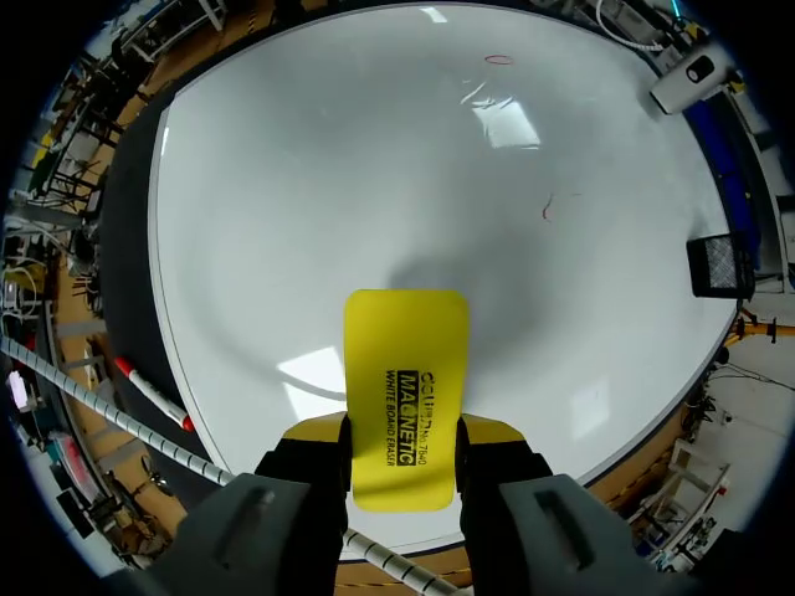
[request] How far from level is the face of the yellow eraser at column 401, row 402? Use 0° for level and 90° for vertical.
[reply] 3°
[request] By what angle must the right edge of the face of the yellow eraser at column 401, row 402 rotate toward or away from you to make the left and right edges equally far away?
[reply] turn it toward me by 1°
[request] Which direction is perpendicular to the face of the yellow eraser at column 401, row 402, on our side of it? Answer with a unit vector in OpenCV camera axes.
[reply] x=0.01, y=-0.06, z=-1.00
